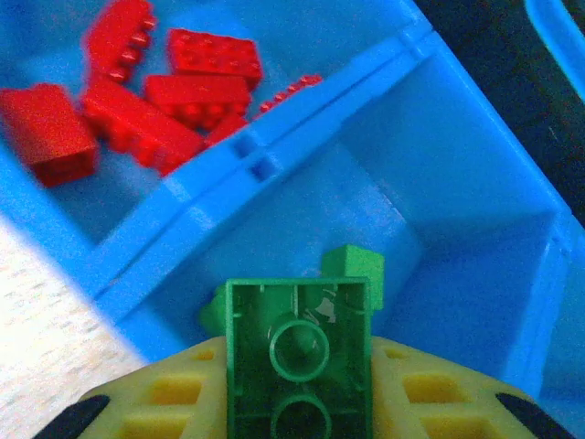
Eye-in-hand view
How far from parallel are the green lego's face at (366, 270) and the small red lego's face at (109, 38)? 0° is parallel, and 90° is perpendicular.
6 degrees
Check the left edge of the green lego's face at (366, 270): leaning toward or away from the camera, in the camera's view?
toward
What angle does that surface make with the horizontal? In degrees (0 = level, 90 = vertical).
2 degrees
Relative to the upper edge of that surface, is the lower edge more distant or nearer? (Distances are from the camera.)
nearer
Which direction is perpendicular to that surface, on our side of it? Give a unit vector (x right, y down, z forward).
[0.44, -0.33, -0.83]
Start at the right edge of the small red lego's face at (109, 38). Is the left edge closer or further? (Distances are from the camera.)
closer
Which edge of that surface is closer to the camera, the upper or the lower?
lower
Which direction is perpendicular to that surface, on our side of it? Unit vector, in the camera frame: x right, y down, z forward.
[0.52, -0.25, -0.82]
